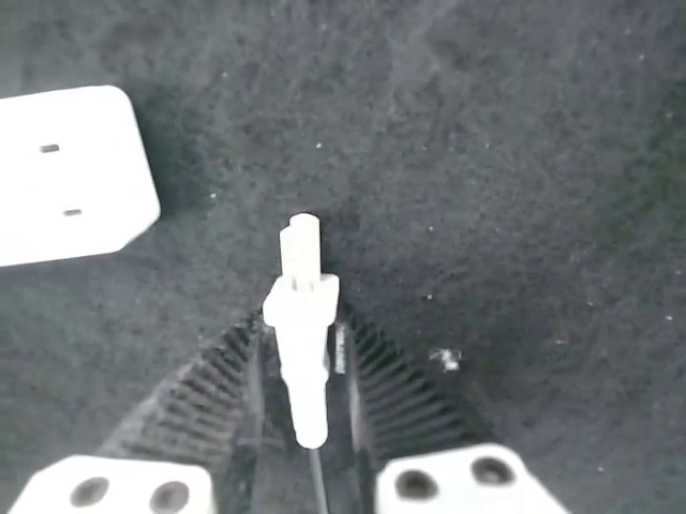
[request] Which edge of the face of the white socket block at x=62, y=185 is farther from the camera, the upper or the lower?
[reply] the lower edge
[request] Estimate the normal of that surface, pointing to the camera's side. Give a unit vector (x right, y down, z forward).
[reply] [0.00, 0.35, -0.94]
